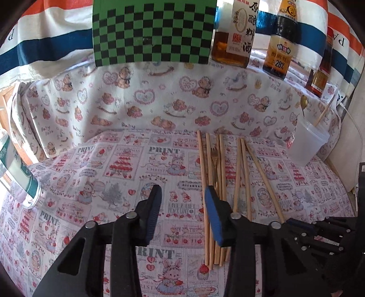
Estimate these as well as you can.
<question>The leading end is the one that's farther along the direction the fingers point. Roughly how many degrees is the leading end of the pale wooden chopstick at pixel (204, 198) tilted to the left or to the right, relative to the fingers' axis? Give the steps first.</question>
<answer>Ends: upper (199, 130); lower (207, 265)
Axis, lower to upper (right, down, forward): [0.03, -0.71, 0.71]
Fingers: [-0.02, -0.24, 0.97]
Result: 2° right</answer>
